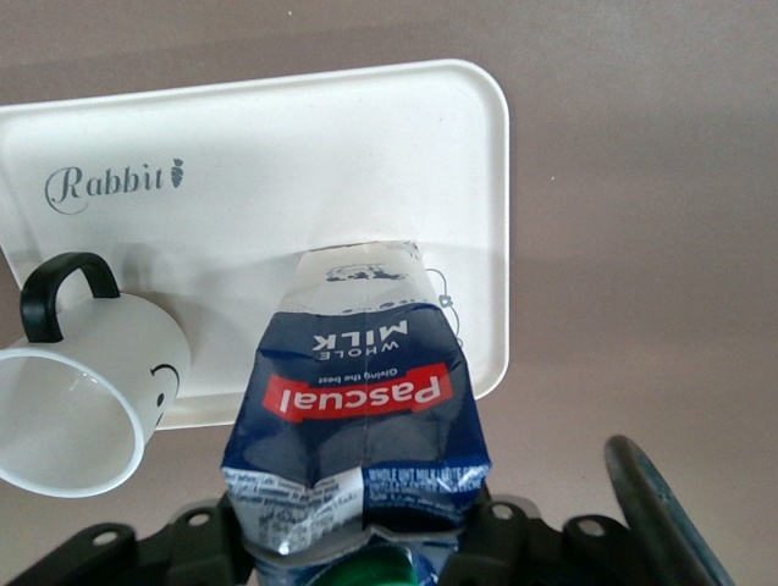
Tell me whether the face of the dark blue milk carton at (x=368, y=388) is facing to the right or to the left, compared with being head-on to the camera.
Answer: To the left
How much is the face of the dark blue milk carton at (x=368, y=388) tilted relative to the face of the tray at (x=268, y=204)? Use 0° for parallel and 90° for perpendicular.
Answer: 89°
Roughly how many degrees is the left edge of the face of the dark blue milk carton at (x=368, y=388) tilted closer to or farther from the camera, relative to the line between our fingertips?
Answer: Farther from the camera by 5°
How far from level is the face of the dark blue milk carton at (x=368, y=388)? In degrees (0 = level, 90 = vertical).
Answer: 90°
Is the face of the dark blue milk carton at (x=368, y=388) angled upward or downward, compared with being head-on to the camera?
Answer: Upward
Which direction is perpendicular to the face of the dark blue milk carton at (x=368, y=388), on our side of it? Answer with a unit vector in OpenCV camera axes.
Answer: (-0.10, -0.91, -0.39)
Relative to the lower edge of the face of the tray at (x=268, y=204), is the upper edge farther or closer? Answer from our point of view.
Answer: Closer
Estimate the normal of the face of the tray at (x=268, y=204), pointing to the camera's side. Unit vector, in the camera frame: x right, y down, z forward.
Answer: (0.01, 0.39, -0.92)
